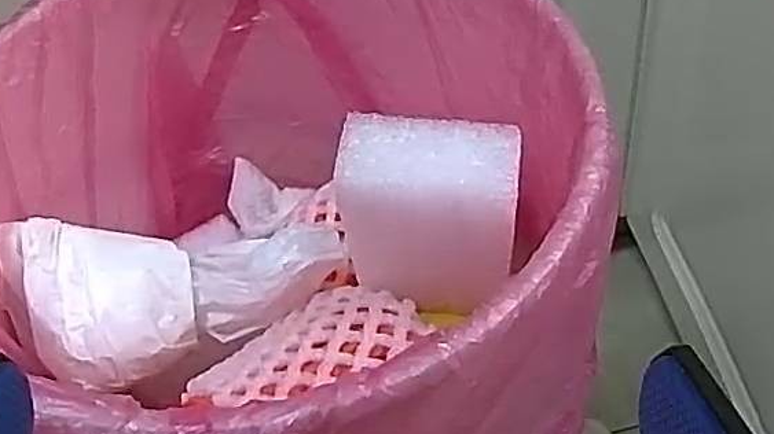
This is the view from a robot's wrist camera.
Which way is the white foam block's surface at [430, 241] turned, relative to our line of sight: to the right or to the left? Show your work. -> Normal (right, down, forward): x=-0.18, y=0.71, z=-0.68
Result: To the left.
